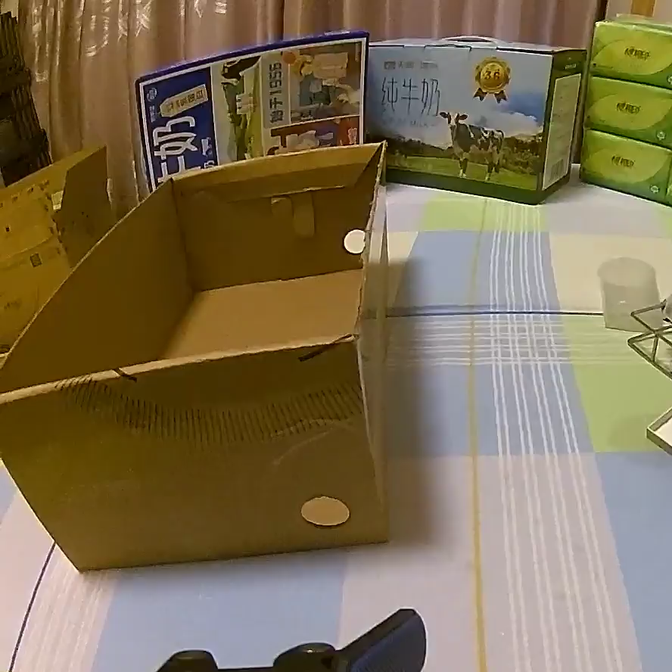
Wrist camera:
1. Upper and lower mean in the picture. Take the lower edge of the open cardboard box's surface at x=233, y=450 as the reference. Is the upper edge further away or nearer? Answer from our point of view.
nearer
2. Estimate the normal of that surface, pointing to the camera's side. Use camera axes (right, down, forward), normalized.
(-0.05, 0.55, -0.83)
